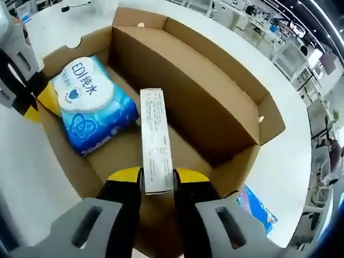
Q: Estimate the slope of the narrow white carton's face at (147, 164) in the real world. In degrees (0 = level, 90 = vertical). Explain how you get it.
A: Normal (right, down, forward): [0.22, -0.35, -0.91]
Up: [0.25, -0.40, -0.88]
Result: 4°
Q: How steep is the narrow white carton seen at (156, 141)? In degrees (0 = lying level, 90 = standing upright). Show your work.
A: Ends: upper (152, 88); lower (160, 193)
Axis, lower to upper (right, down, forward): [-0.12, -0.94, 0.32]
Up: [0.25, -0.40, -0.88]
Result: 4°
